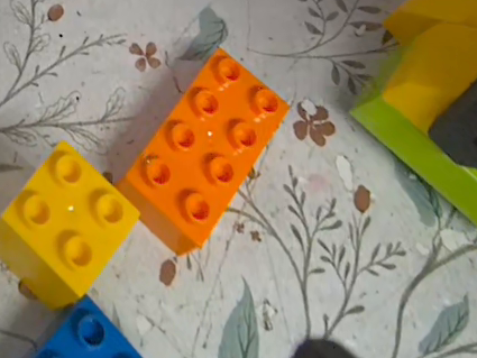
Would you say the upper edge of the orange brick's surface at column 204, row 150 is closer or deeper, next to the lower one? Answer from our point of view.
Deeper
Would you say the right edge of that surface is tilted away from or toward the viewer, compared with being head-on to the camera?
Away from the viewer
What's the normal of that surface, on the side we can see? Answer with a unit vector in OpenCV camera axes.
(0.34, -0.21, -0.91)
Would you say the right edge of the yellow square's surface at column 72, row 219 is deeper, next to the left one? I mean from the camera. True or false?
True
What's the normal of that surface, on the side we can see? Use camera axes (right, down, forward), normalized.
(0.40, -0.17, -0.90)
